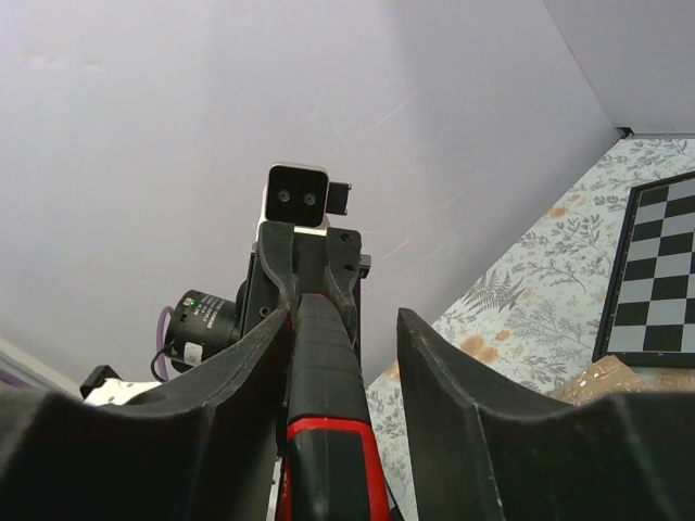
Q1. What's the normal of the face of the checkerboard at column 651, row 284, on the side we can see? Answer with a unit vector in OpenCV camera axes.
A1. [-0.66, -0.67, -0.36]

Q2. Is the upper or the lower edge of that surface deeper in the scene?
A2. upper

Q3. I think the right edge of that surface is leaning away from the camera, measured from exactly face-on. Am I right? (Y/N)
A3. N

